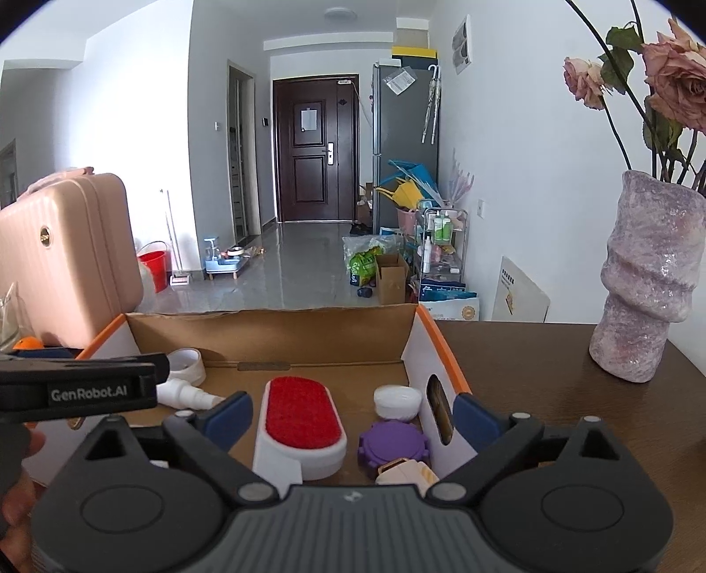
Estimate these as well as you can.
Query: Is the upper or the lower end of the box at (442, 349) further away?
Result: upper
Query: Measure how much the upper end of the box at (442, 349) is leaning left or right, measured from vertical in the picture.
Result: left by 27°
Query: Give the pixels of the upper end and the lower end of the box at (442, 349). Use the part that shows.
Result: (418, 304) and (465, 395)
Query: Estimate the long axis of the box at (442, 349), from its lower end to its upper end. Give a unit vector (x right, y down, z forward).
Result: [-0.06, -0.39, 0.92]
